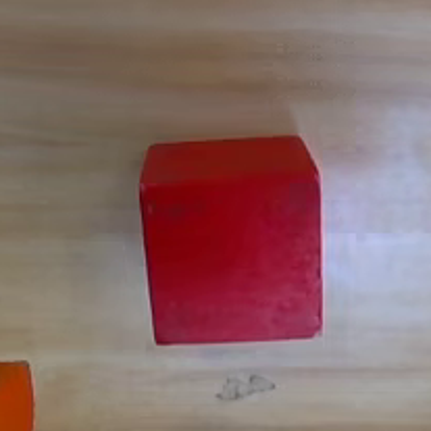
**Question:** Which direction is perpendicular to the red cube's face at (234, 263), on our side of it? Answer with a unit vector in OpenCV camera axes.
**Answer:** (0.01, 0.29, -0.96)

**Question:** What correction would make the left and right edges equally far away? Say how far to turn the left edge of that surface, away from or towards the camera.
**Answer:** Turn it 2° away from the camera.

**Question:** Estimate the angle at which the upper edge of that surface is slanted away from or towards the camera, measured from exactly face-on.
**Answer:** 20° towards.

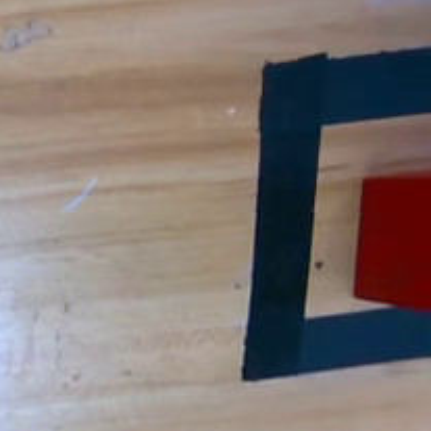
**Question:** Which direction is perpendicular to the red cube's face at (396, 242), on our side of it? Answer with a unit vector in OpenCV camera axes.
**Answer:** (-0.88, 0.05, -0.47)

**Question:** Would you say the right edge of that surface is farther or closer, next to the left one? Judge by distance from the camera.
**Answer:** Closer.

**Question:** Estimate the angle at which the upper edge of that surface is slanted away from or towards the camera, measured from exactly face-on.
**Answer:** 4° towards.

